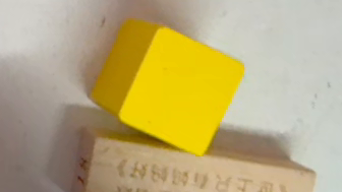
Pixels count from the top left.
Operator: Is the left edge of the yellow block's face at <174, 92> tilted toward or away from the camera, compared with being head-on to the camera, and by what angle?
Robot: toward by 24 degrees
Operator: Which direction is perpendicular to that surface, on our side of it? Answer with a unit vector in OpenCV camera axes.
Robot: x=0.39, y=0.18, z=-0.90
